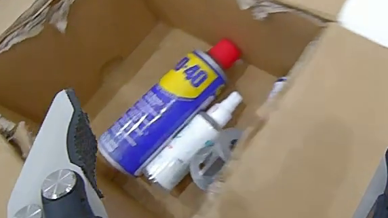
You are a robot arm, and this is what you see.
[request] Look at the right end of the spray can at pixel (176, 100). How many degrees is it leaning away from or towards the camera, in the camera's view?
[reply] 4 degrees towards
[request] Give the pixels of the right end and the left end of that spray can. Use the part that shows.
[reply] (235, 45) and (109, 163)
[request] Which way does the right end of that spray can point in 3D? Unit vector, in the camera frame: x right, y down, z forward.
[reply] [0.72, -0.70, -0.04]
